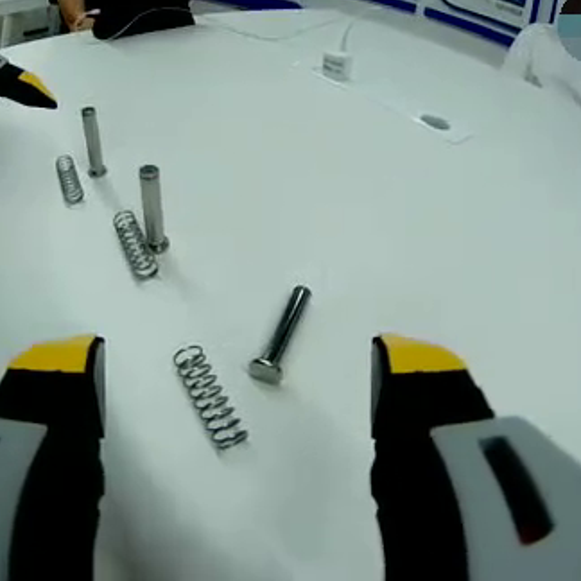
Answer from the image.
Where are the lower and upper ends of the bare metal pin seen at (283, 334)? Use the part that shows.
(260, 381) and (304, 286)
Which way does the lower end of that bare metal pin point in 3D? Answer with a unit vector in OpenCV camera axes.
(-0.30, 0.66, -0.69)
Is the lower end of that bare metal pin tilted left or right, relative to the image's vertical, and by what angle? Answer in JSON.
{"direction": "left", "degrees": 25}
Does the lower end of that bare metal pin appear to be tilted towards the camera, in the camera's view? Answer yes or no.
yes
